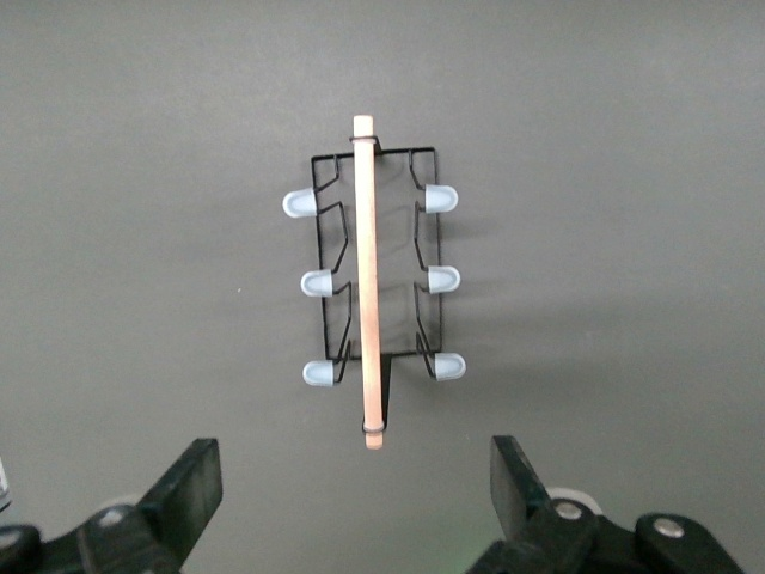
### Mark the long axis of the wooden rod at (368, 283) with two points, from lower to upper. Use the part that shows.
(374, 449) and (362, 115)

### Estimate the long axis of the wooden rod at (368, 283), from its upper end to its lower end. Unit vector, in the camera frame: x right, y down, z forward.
[0.03, 0.98, 0.20]

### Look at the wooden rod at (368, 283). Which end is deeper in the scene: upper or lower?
The lower end.

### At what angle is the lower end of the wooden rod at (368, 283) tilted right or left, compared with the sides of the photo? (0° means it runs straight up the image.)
Right by 2 deg.

